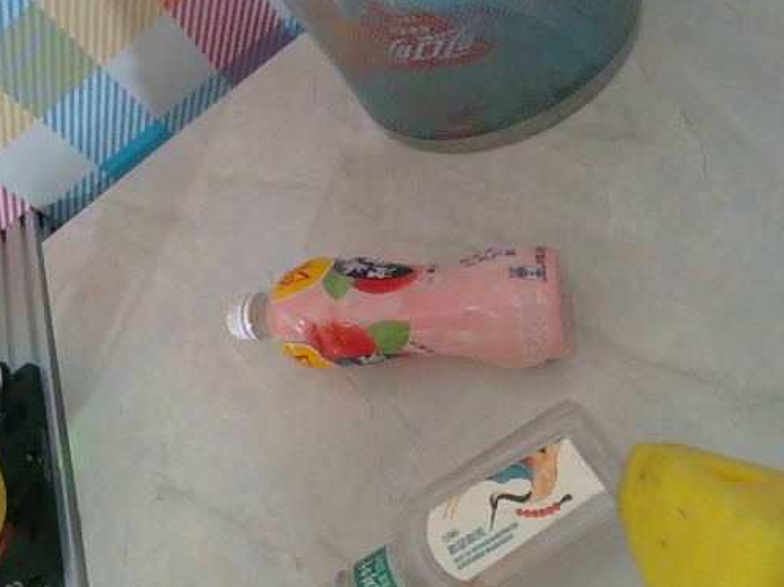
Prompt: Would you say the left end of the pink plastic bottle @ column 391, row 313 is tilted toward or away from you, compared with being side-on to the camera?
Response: Away.

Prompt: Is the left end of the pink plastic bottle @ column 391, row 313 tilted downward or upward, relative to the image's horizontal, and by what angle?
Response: 2 degrees down.

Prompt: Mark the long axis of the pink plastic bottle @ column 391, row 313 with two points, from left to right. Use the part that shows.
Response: column 228, row 320 and column 564, row 305

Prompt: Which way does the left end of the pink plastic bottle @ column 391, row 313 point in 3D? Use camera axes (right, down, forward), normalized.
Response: x=-0.94, y=0.06, z=0.32

